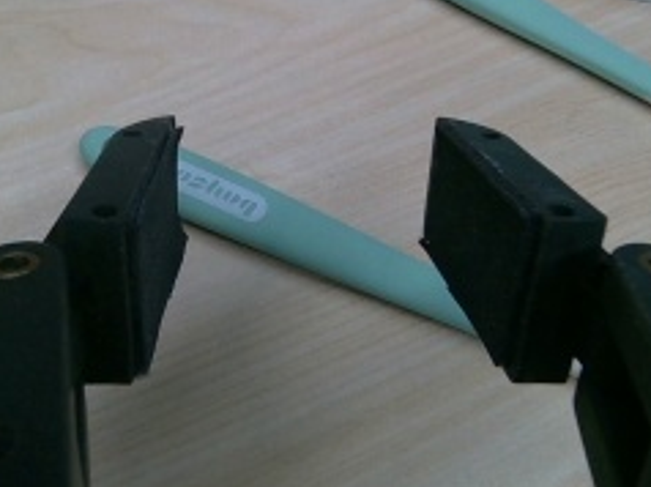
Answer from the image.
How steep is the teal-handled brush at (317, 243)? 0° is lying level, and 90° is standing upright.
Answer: 2 degrees
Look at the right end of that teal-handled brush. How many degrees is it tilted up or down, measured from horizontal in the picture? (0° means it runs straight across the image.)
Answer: Down by 24 degrees
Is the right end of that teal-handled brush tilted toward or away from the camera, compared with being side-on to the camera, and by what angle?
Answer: Away by 5 degrees
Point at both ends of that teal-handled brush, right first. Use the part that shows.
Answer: (479, 314) and (166, 176)
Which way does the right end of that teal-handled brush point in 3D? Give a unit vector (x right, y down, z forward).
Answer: [0.91, 0.40, 0.10]
